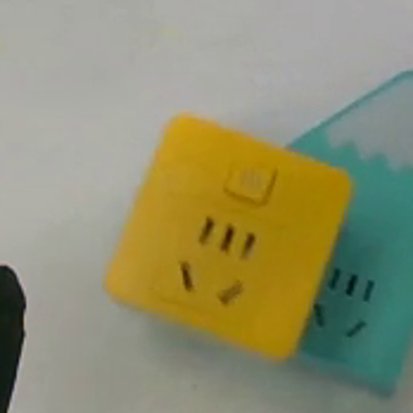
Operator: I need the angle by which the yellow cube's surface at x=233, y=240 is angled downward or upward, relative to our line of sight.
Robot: 6 degrees up
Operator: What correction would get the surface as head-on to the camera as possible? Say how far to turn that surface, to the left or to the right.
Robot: turn it 2 degrees right
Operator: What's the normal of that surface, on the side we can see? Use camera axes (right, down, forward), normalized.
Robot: [-0.05, -0.14, -0.99]
